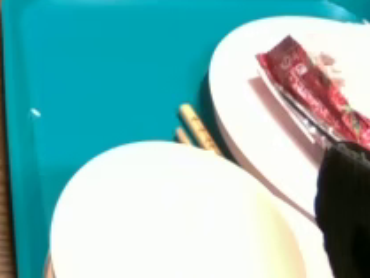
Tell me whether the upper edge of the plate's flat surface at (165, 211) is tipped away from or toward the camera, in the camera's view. Away.
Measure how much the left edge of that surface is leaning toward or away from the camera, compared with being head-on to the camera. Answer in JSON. {"direction": "toward", "degrees": 15}
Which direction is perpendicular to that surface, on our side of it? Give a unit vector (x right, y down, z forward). [0.22, -0.66, -0.72]
